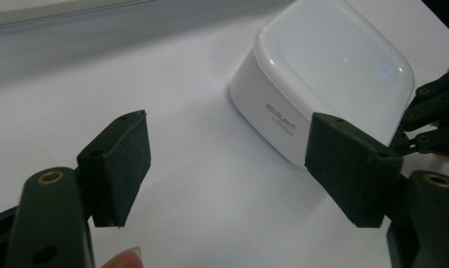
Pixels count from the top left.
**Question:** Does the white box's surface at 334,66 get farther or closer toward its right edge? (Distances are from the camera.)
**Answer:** farther

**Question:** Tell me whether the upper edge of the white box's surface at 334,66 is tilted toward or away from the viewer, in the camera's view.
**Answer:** away from the viewer

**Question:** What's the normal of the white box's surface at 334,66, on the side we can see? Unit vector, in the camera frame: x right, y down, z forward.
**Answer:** (0.36, -0.32, -0.88)

